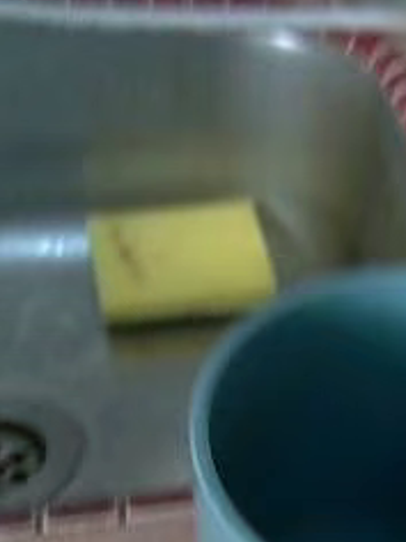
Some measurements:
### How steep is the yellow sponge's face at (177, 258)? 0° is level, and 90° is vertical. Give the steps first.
Normal (right, down, forward): x=0.02, y=-0.57, z=-0.82
Up: x=0.01, y=-0.78, z=-0.62
Result: 17°

